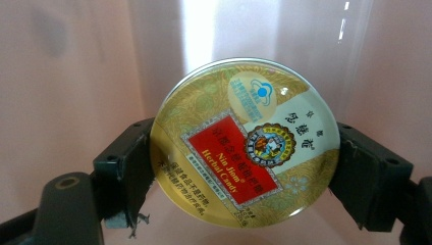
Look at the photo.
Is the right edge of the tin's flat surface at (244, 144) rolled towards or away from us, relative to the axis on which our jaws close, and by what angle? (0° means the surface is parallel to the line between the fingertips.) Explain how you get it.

Normal (right, down, forward): (-0.05, 0.32, -0.94)
Line between the fingertips: (1.00, 0.01, 0.01)
Result: 3° towards.

